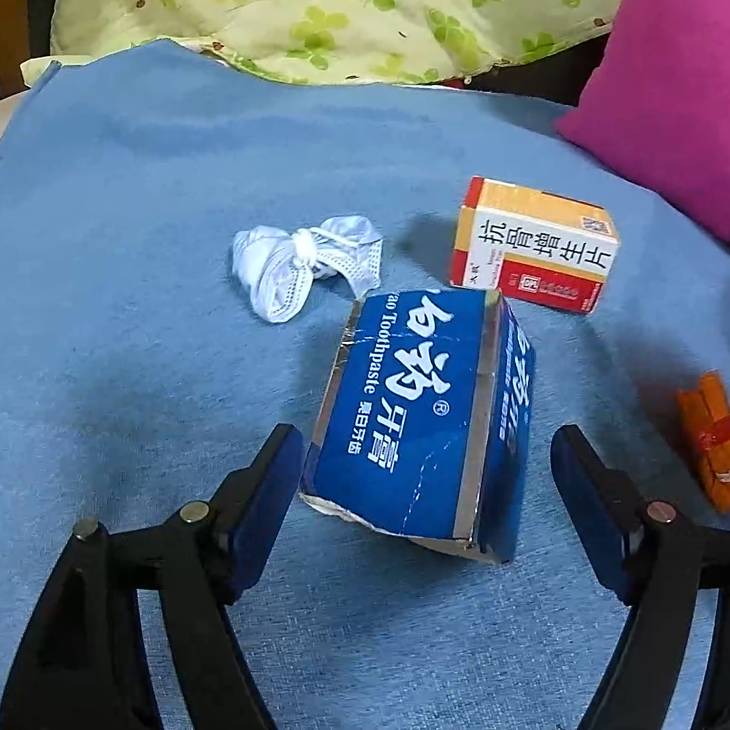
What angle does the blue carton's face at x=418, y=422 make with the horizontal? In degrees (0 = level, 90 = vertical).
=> 16°
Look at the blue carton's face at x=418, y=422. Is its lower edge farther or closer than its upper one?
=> closer
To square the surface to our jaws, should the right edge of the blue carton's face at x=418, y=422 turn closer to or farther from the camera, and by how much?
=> turn it farther from the camera by 8°
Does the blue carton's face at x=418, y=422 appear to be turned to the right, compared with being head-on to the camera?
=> no
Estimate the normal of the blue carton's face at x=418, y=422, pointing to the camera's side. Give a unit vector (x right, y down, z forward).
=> (-0.25, -0.50, -0.83)
